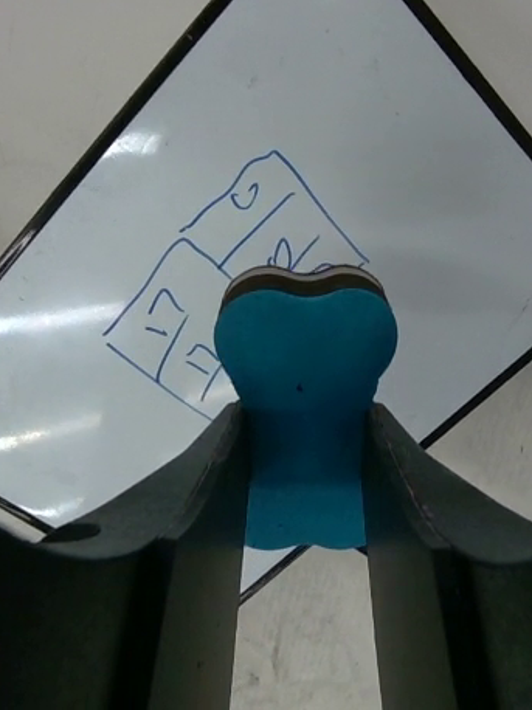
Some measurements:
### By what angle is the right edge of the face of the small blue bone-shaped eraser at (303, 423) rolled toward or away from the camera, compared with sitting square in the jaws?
Away by 2 degrees

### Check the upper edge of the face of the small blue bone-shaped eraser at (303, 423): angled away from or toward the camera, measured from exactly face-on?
Toward

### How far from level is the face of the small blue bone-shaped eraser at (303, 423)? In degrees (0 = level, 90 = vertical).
38 degrees

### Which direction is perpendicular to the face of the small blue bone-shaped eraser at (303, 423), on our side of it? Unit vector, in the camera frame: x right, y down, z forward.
x=-0.04, y=0.49, z=-0.87

